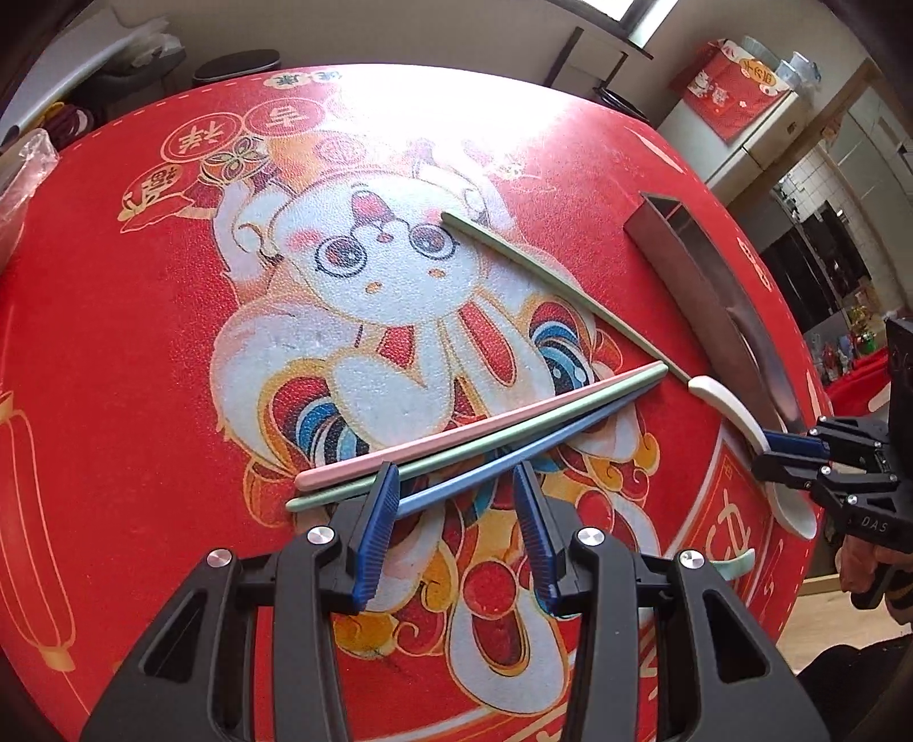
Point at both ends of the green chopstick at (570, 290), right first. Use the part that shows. (688, 381) and (442, 212)
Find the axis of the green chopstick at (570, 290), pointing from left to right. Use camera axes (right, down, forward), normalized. [0.86, 0.50, 0.10]
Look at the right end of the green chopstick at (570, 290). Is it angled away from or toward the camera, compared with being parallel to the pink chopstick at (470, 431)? Toward.
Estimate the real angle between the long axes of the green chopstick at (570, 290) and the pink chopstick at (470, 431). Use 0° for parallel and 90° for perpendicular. 46 degrees.
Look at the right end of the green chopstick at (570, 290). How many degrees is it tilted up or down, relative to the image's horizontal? Down by 34 degrees.
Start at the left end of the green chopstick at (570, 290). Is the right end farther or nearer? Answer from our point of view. Farther.
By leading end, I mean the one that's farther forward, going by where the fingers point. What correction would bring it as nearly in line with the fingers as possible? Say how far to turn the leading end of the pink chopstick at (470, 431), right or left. Turn it left by 64 degrees.
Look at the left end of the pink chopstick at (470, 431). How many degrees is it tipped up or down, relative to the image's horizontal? Down by 18 degrees.
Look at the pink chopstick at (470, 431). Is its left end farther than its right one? No.
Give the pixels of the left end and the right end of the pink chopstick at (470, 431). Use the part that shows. (294, 484) and (643, 369)
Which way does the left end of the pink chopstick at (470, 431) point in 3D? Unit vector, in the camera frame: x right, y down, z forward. [-0.88, 0.22, -0.41]
